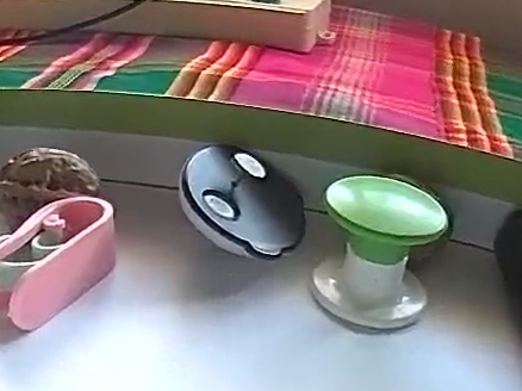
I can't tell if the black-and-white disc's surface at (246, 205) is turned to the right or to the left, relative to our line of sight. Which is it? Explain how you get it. Normal (right, down, forward): (0.49, -0.65, -0.58)
Result: To the right.
